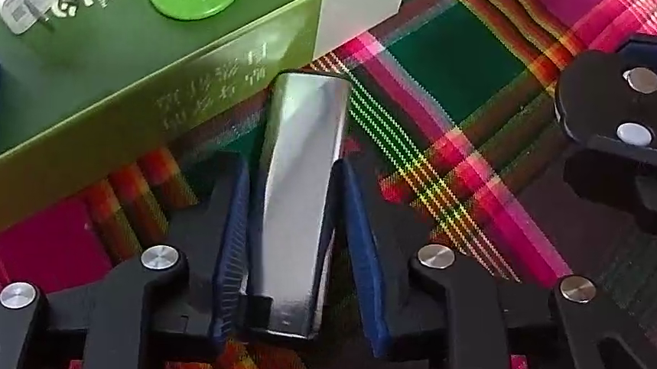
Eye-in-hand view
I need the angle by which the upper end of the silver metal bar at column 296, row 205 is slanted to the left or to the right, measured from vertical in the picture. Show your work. Ends: upper column 312, row 73; lower column 278, row 336
Result: right by 7 degrees
